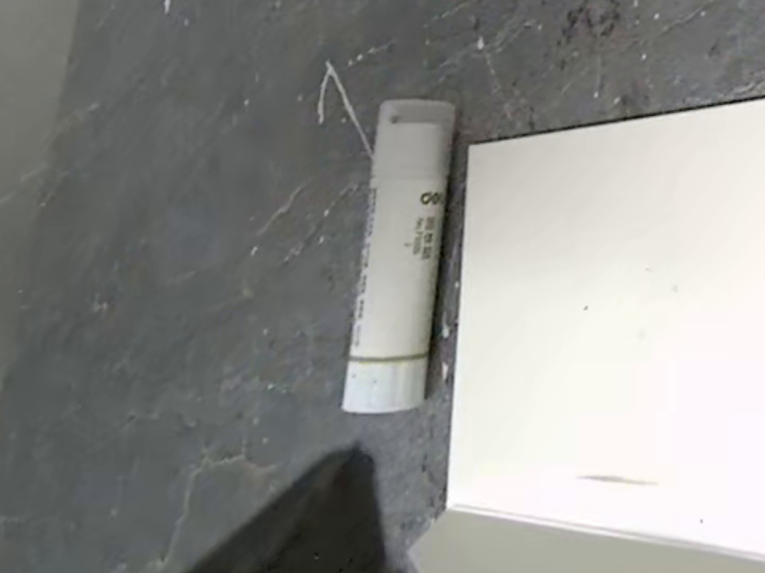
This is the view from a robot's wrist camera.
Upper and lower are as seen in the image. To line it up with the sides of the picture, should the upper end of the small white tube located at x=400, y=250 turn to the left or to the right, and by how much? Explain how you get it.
Ends: upper x=418, y=100; lower x=381, y=412
Result: turn it left by 7°

